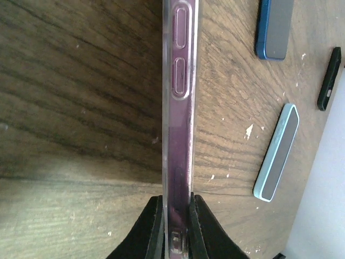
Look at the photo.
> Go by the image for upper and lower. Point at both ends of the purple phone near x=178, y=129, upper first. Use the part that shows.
x=180, y=0 and x=175, y=258
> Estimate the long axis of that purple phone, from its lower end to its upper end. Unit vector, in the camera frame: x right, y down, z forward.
[0.01, -0.98, -0.19]
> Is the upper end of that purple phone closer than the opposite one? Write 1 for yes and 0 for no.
1
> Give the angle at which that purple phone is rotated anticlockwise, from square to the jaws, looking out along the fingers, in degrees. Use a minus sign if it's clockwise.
-2
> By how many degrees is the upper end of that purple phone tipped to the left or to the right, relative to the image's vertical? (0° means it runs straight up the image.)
To the right by 1 degree.
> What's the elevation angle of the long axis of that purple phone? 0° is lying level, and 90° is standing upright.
5 degrees.
